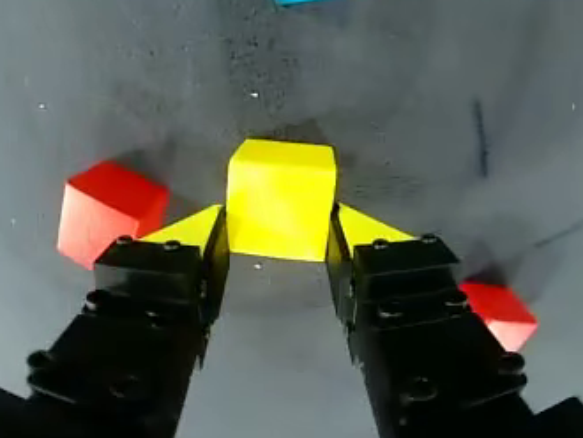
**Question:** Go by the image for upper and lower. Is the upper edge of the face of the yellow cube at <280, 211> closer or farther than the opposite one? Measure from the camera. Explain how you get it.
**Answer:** Normal (right, down, forward): (-0.06, 0.42, -0.91)
Result: Closer

